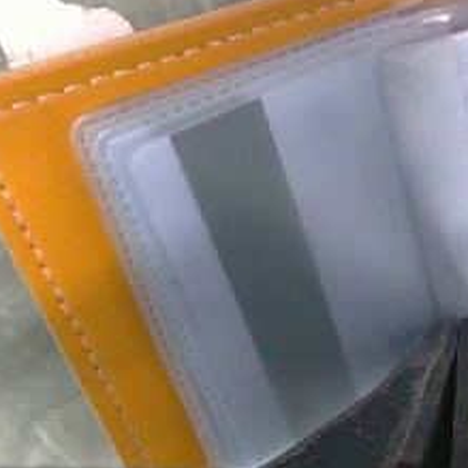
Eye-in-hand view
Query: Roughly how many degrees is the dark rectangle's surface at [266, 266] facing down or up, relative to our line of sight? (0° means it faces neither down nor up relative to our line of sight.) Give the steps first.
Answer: Normal (right, down, forward): [0.25, 0.43, -0.87]
Result: Down by 29 degrees
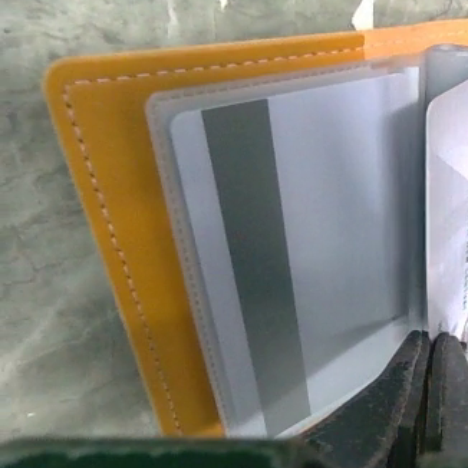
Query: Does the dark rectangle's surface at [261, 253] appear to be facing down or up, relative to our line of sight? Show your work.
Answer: Normal (right, down, forward): [0.37, 0.38, -0.85]
Result: Down
